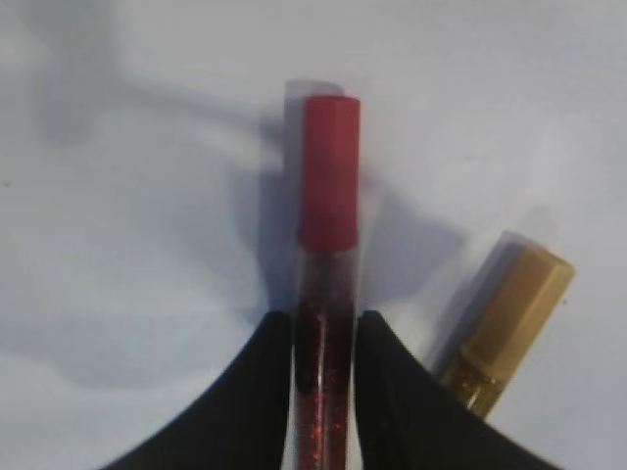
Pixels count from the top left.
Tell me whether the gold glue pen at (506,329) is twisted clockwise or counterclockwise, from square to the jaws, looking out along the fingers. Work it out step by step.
Ends: upper (554,255); lower (460,403)
Axis, lower to upper (right, down, forward): [0.41, -0.86, -0.30]
Fingers: [0.01, -0.39, 0.92]
Result: clockwise
